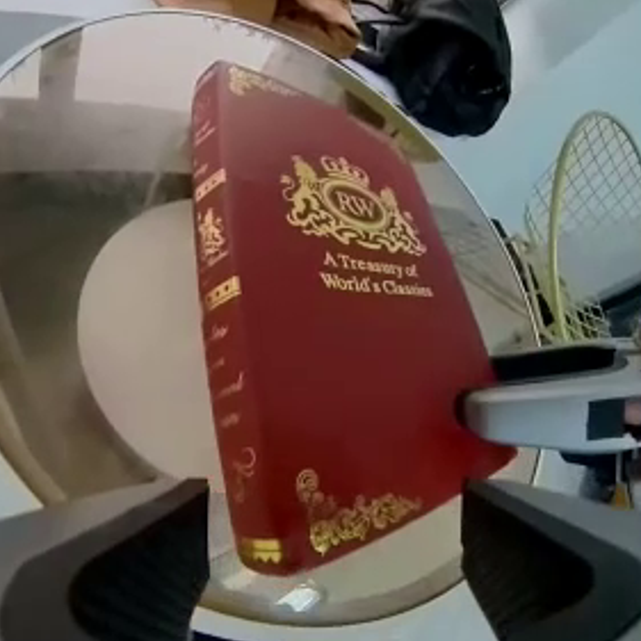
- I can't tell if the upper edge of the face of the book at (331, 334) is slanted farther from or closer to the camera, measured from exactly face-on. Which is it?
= farther
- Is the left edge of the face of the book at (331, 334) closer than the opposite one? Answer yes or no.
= yes
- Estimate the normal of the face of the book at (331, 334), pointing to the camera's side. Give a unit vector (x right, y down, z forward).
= x=0.51, y=-0.40, z=-0.76
